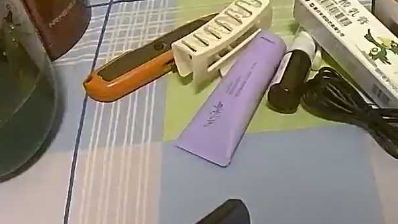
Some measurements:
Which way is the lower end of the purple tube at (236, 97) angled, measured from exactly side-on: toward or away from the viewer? toward
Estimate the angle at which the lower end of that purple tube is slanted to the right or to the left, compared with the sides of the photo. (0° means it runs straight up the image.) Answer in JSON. {"direction": "left", "degrees": 30}
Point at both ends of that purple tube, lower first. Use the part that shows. (200, 161) and (273, 33)
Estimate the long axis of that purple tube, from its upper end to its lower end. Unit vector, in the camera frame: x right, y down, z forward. [-0.50, 0.83, -0.26]
